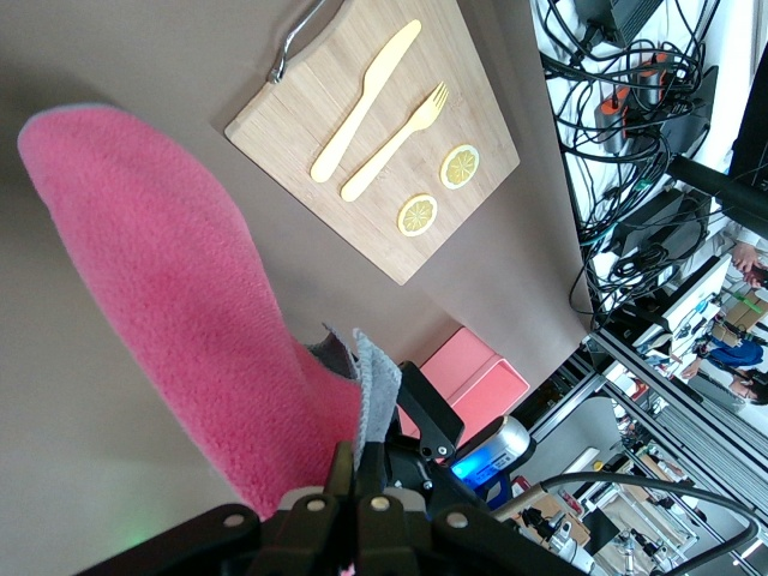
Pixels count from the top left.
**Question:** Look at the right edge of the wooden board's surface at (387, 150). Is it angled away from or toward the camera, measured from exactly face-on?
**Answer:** away from the camera

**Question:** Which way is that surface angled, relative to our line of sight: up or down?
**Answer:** down

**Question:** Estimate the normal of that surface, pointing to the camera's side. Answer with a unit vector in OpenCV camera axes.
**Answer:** x=0.55, y=0.59, z=-0.60

